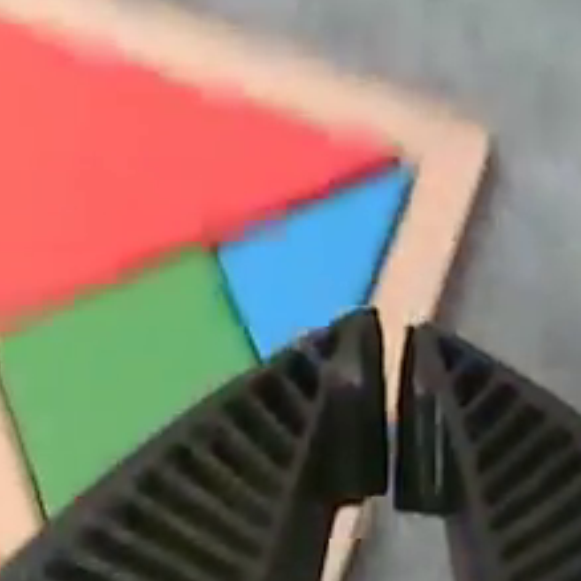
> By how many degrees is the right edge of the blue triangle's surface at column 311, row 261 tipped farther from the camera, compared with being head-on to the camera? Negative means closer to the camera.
-3
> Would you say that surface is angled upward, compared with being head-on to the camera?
Yep
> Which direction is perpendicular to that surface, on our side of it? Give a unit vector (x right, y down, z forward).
(-0.06, -0.31, -0.95)
